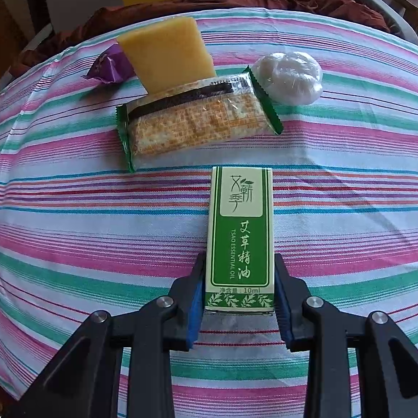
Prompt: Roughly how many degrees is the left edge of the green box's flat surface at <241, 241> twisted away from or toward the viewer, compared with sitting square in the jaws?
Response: away by 2 degrees

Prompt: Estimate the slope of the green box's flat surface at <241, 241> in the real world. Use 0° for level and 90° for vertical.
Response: 1 degree

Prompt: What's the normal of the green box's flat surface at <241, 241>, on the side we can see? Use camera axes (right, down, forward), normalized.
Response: [-0.16, -0.28, -0.95]

